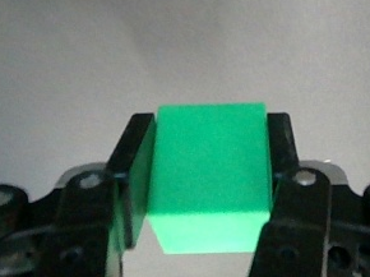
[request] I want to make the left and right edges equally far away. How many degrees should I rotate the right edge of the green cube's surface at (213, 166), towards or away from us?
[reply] Turn it 6° away from us
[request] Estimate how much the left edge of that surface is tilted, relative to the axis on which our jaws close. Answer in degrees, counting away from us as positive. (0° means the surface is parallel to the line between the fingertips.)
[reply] 2
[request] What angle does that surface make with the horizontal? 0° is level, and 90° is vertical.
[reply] 89°
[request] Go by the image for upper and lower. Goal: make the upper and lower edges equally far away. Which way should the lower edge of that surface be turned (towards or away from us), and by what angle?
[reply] Turn it 23° away from us
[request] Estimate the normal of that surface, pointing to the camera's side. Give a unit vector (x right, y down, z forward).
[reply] [-0.14, -0.44, -0.89]
